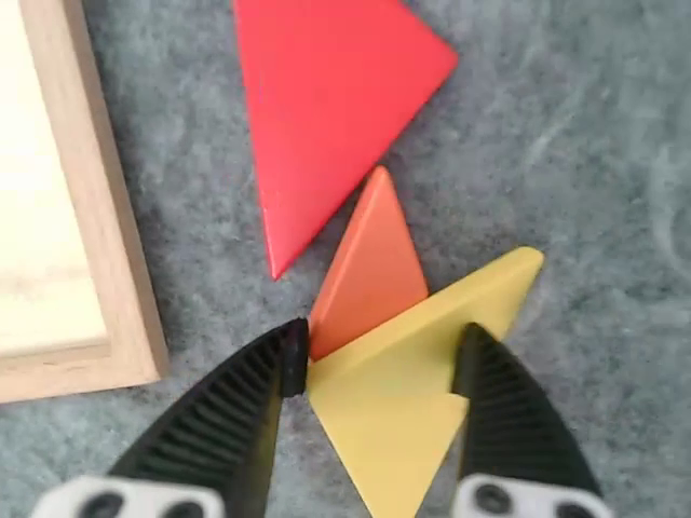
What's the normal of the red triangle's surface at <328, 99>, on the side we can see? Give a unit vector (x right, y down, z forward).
x=0.02, y=0.22, z=-0.98
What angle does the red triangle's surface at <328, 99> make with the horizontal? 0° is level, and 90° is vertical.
3°
